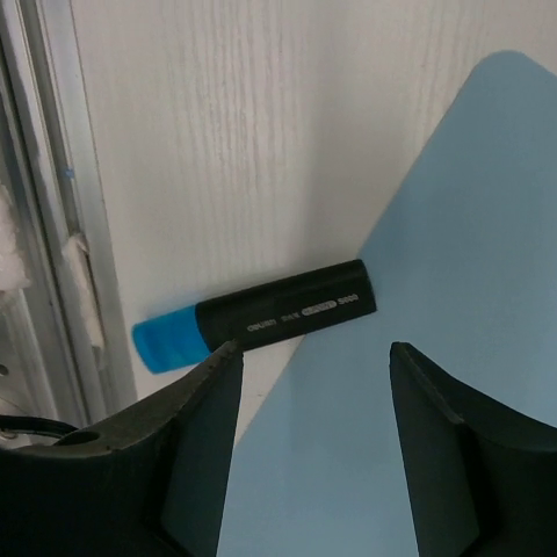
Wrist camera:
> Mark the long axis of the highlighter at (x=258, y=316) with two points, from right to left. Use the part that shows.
(x=371, y=284) and (x=136, y=351)
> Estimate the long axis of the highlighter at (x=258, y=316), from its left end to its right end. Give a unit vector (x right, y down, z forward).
x=0.94, y=-0.28, z=-0.21
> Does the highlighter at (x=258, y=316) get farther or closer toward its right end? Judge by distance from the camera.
Closer.
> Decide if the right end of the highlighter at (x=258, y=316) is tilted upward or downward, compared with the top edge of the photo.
Upward.
